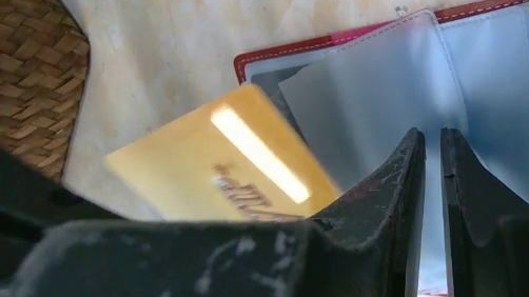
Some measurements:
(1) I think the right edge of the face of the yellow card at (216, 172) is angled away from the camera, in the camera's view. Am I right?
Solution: No
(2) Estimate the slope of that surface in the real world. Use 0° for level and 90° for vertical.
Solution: 29 degrees
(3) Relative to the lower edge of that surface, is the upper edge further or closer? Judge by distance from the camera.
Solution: Closer
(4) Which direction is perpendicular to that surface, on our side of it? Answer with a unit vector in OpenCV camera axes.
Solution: (-0.36, 0.44, -0.82)
